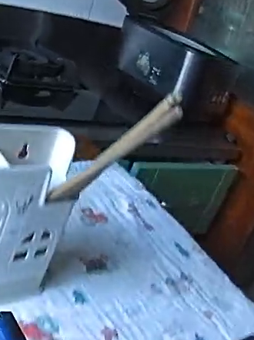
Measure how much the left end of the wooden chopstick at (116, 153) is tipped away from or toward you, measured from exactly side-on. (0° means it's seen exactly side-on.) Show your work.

Ends: left (48, 204); right (181, 101)
Axis, right to left (right, down, forward): (-0.71, 0.49, 0.50)
Result: 31° away from me.

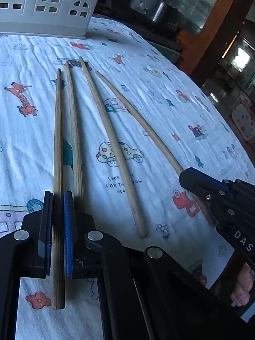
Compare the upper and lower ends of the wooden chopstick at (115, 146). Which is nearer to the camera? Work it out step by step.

Ends: lower (143, 237); upper (79, 57)
Axis, upper to lower (right, down, forward): (0.31, 0.87, -0.38)
Result: The lower end.

